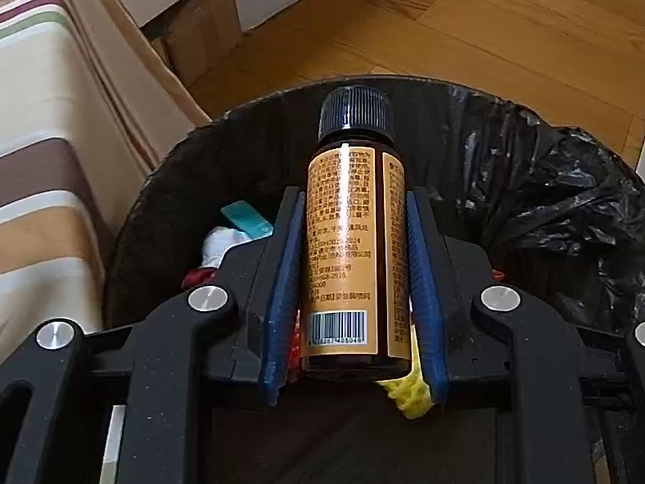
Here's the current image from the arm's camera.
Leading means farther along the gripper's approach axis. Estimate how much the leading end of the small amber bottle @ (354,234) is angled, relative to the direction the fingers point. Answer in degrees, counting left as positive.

1

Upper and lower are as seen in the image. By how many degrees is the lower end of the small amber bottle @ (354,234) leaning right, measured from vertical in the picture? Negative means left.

1

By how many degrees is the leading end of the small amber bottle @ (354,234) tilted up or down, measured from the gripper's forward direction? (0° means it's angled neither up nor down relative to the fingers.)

Up by 34°

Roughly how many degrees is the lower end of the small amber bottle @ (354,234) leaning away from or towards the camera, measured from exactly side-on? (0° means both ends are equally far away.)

Towards the camera by 25°

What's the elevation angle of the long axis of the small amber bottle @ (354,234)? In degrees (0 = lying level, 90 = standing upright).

4°

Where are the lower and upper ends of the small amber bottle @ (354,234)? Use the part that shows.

(357,382) and (352,84)

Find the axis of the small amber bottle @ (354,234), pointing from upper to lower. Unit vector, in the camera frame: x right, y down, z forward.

[-0.02, 0.93, -0.38]

